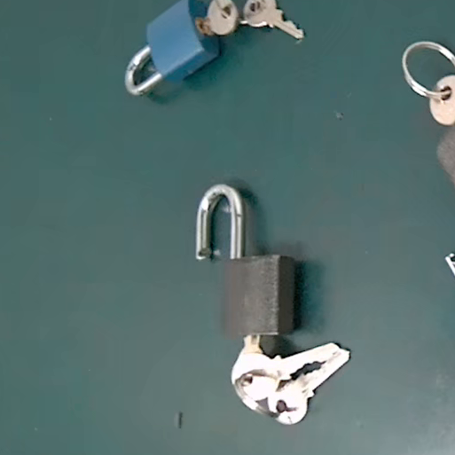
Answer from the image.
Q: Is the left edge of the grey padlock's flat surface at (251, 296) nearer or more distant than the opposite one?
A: More distant
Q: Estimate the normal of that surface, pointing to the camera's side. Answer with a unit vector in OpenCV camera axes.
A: [-0.79, -0.12, -0.60]
